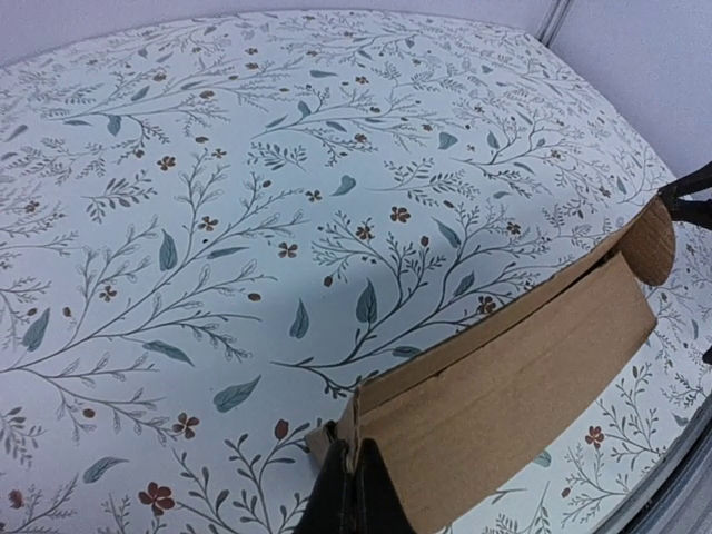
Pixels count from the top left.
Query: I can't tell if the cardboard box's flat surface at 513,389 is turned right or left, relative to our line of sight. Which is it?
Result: right
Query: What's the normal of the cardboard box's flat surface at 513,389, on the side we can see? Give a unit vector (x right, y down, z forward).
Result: [0.22, -0.37, -0.90]
